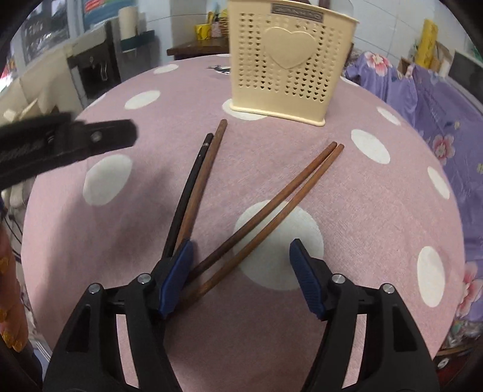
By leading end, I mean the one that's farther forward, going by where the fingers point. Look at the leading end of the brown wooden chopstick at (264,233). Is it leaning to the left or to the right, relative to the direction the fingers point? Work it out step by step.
Ends: upper (343,144); lower (176,312)
Axis, lower to upper (right, down, forward): x=0.70, y=-0.59, z=0.41
Fingers: x=0.00, y=-0.26, z=0.96
Result: right
